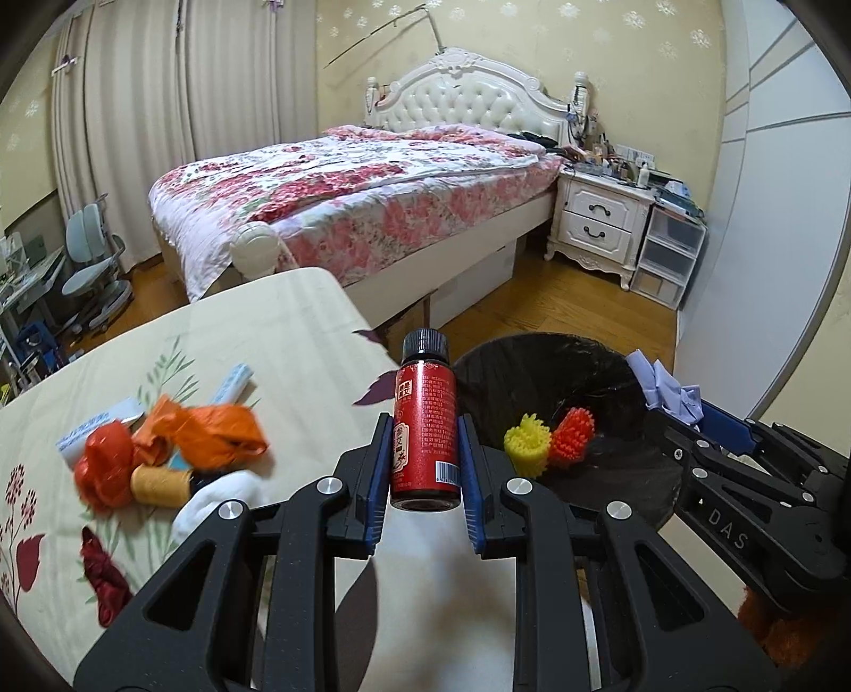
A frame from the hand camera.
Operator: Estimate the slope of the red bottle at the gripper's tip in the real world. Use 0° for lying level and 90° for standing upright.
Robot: 7 deg
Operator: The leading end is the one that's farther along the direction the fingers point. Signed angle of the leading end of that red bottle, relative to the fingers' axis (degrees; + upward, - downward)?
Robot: 32
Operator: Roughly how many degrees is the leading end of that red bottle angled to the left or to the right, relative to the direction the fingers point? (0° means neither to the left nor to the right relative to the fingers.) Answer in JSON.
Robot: {"direction": "right", "degrees": 1}
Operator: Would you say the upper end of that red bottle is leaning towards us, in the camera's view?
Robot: no
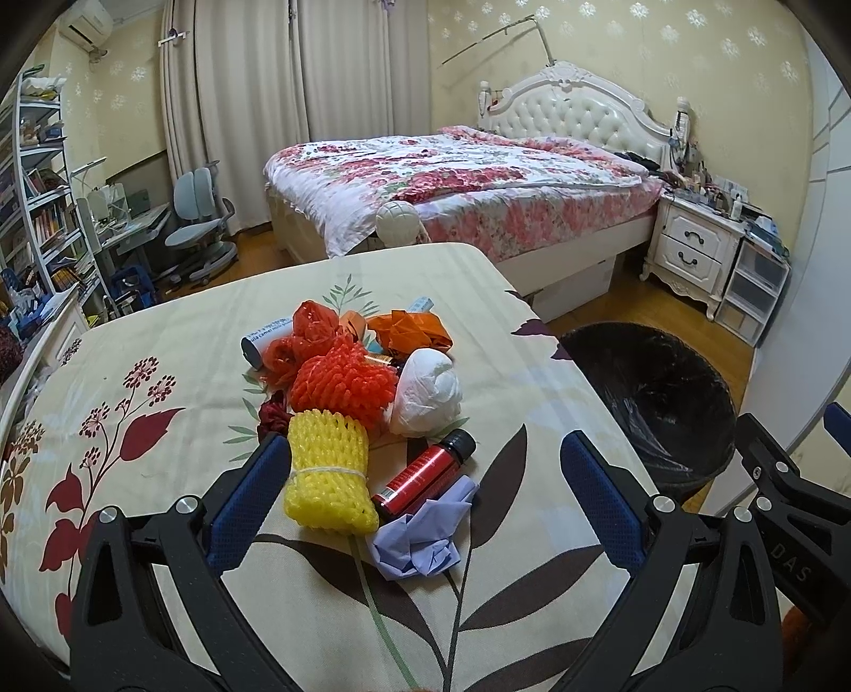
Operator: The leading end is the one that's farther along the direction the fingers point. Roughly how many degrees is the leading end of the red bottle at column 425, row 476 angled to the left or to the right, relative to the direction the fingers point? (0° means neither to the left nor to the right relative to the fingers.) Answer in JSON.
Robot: {"direction": "right", "degrees": 45}
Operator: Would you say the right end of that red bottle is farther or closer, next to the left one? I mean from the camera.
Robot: farther
